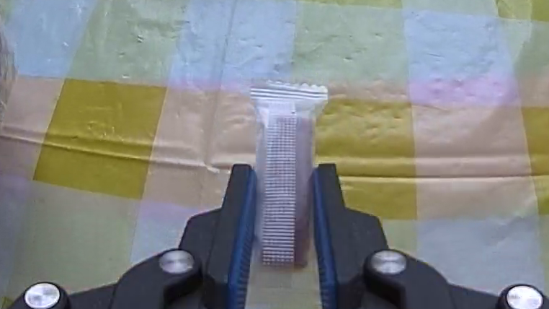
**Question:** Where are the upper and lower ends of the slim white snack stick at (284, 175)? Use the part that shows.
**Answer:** (285, 84) and (284, 266)

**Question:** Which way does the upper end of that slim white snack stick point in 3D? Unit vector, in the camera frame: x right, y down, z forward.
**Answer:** (0.02, -0.94, 0.34)

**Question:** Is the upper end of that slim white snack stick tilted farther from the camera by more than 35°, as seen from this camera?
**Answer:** no

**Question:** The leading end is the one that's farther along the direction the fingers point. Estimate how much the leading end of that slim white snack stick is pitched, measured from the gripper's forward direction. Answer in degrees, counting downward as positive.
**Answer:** -44

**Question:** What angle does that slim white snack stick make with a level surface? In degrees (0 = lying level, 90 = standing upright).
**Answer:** 3°

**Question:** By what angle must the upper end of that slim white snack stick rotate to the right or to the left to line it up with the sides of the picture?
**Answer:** 0°

